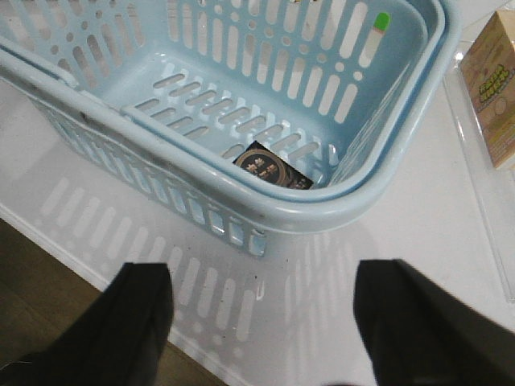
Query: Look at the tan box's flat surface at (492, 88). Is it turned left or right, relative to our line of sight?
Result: left
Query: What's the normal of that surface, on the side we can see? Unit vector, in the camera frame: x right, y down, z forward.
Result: (-1.00, -0.04, -0.09)
